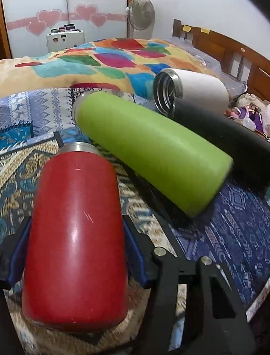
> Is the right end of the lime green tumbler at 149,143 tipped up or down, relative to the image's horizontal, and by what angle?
Down by 34 degrees.
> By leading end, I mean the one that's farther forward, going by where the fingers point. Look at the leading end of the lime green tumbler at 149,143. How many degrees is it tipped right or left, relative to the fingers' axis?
Left by 38 degrees.
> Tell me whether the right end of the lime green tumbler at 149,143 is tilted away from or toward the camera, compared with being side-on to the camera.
Toward the camera.
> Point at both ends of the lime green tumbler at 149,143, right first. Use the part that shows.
215,195 and 75,101
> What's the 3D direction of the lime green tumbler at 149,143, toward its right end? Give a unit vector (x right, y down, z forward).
[0.73, 0.59, -0.34]
